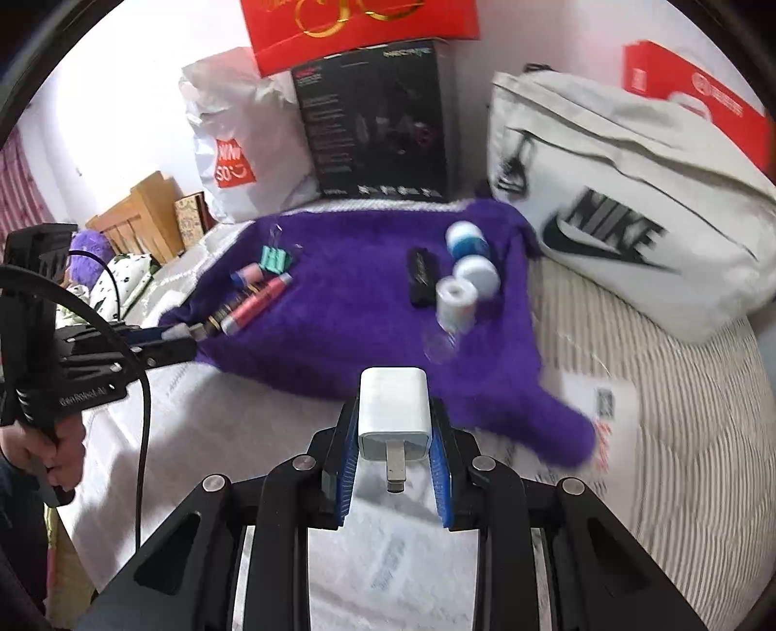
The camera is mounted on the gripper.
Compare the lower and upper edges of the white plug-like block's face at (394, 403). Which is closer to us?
lower
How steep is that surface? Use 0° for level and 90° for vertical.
6°
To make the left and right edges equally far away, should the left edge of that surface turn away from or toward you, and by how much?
turn it 1° toward me
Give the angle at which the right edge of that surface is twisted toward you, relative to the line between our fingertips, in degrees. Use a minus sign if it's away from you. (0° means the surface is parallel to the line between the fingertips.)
1
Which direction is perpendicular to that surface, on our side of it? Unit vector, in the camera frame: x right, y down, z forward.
x=-0.04, y=-0.69, z=-0.72
